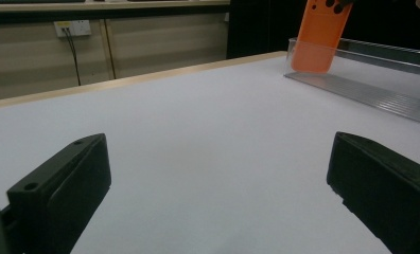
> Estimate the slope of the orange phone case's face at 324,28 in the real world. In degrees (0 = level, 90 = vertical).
85°.
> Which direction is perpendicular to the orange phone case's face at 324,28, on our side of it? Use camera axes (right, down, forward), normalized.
x=-0.37, y=0.41, z=-0.83
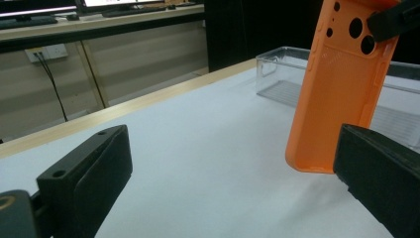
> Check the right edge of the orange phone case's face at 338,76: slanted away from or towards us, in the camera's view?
Away.
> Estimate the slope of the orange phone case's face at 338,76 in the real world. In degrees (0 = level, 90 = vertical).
71°.
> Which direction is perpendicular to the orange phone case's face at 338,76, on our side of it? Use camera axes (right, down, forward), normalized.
x=0.23, y=0.18, z=-0.96
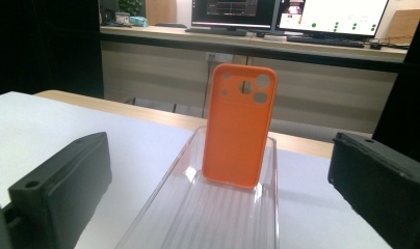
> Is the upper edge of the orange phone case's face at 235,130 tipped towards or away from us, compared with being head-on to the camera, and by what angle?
Towards by 13°.
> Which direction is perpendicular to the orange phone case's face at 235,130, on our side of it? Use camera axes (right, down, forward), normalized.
x=-0.20, y=0.20, z=-0.96
